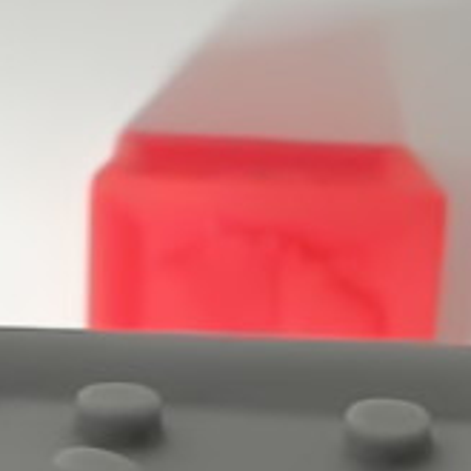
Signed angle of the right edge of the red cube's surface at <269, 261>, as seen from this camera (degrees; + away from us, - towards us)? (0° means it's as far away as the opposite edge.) -3
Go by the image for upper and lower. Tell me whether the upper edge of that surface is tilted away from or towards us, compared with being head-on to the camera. towards us
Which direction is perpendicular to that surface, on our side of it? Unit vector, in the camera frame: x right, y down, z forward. (-0.07, 0.20, -0.98)
